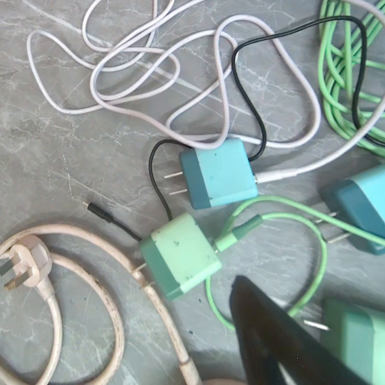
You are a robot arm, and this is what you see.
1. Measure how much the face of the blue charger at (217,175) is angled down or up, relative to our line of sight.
0°
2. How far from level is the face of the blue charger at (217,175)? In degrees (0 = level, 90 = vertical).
5°
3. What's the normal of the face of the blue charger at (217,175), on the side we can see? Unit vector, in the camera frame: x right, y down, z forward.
x=-0.02, y=0.06, z=-1.00
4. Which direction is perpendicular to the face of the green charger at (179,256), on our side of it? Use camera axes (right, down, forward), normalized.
x=-0.01, y=-0.09, z=-1.00
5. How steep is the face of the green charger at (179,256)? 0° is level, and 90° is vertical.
4°
